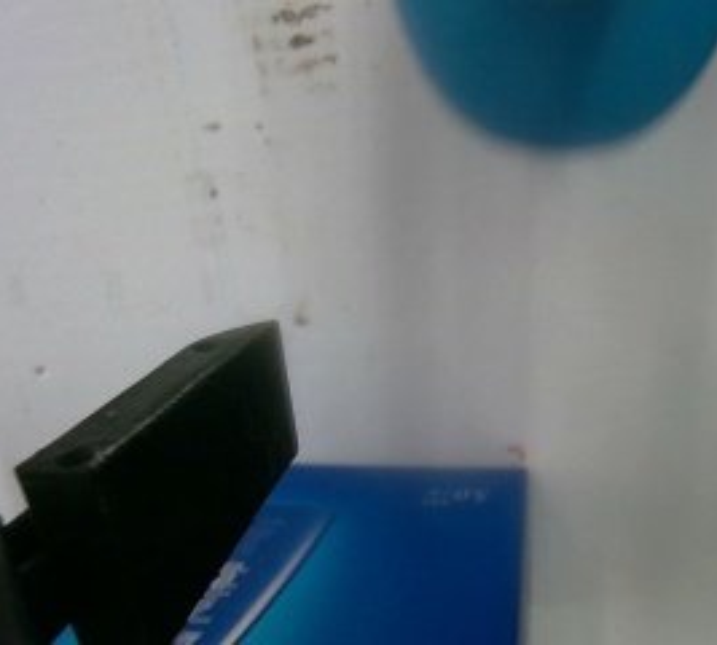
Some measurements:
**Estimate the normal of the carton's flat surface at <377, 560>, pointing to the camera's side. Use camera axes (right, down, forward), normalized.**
x=-0.07, y=-0.96, z=-0.25

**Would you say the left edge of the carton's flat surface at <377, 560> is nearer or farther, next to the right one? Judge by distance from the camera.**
farther

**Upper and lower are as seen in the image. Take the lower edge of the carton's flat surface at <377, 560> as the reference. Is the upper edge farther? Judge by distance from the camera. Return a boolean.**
true

